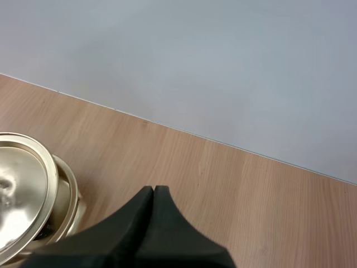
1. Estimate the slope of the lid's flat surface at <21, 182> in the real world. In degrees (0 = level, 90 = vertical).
15 degrees
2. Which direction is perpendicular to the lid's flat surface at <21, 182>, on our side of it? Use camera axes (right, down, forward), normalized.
[0.20, -0.28, -0.94]
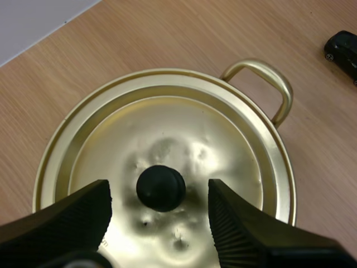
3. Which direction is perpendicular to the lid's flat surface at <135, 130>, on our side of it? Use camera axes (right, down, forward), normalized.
[-0.05, -0.28, -0.96]
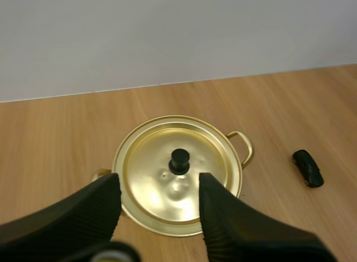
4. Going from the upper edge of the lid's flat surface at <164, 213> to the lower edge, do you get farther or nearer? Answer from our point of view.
nearer
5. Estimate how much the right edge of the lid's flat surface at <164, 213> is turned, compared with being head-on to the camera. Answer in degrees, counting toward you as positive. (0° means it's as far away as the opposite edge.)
-3
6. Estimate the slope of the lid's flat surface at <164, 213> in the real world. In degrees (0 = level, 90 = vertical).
1 degree
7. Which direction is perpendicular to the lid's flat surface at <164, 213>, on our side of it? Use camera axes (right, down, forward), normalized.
[0.11, -0.57, -0.81]
